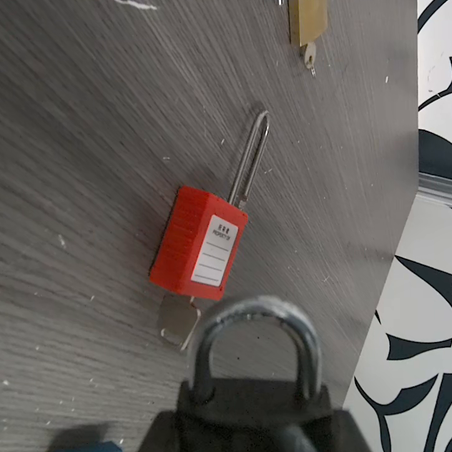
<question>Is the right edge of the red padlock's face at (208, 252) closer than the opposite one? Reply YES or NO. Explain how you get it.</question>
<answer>Normal (right, down, forward): (0.80, 0.27, -0.53)
Result: NO</answer>
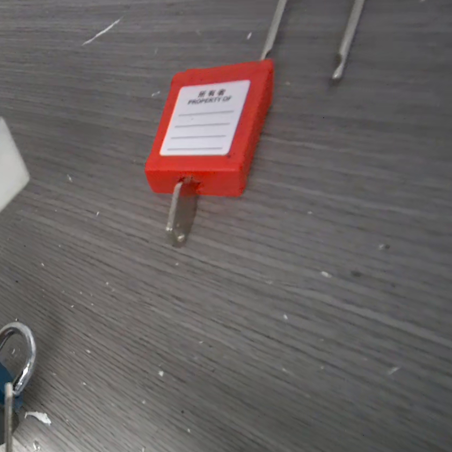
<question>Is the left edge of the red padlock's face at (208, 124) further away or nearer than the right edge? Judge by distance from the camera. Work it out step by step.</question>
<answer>Normal (right, down, forward): (-0.09, -0.41, -0.91)
Result: Further away</answer>
